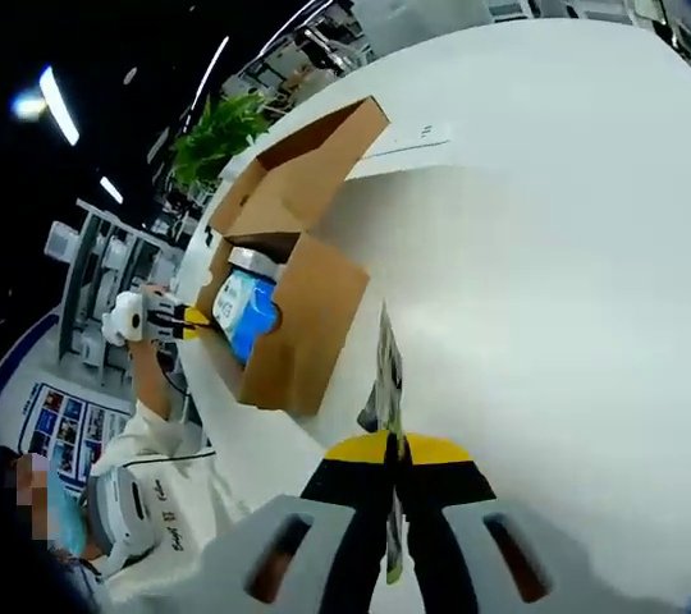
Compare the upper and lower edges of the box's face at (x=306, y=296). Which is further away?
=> Lower.
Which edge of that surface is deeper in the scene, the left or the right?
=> Right.
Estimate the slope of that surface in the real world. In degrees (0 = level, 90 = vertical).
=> 87°.
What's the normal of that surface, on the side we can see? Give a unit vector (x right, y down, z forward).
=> (0.65, 0.24, -0.72)
